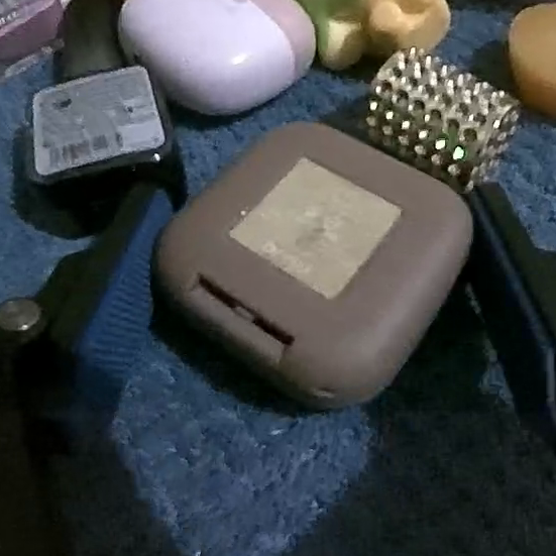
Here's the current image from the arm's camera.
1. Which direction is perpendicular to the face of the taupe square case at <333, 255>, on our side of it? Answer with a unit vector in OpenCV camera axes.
x=-0.08, y=-0.48, z=-0.88
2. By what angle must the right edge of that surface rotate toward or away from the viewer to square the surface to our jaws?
turn it away from the viewer by 2°
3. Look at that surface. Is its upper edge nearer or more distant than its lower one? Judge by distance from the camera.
more distant
